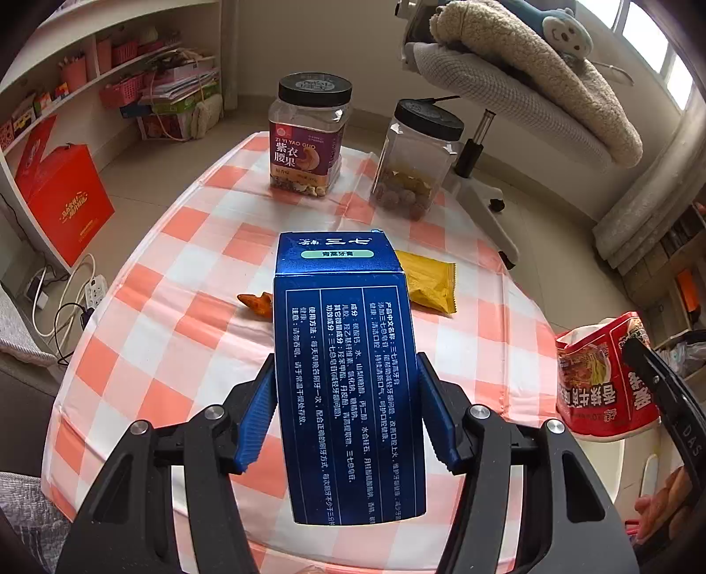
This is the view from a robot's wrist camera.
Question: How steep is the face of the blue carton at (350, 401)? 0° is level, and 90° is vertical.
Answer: 15 degrees.

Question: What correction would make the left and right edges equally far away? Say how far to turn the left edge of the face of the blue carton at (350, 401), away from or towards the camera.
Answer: Turn it 7 degrees away from the camera.

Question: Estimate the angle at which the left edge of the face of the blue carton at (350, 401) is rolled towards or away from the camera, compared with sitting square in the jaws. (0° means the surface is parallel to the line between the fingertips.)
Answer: 6 degrees towards the camera.

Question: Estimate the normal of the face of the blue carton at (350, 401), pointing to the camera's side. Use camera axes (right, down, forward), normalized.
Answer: [0.14, -0.30, -0.95]

